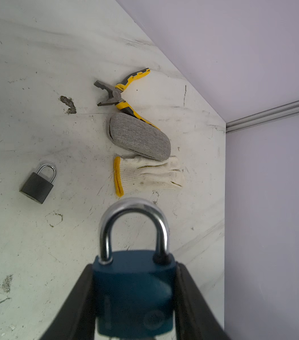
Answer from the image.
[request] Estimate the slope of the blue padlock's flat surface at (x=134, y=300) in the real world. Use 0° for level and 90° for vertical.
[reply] 43 deg.
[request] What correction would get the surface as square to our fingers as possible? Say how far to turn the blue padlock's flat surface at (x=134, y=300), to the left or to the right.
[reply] Turn it 1 deg left.
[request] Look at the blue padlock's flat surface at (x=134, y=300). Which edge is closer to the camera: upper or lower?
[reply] Upper.
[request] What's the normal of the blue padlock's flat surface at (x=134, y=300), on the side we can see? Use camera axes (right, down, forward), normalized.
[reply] [0.10, 0.12, -0.99]
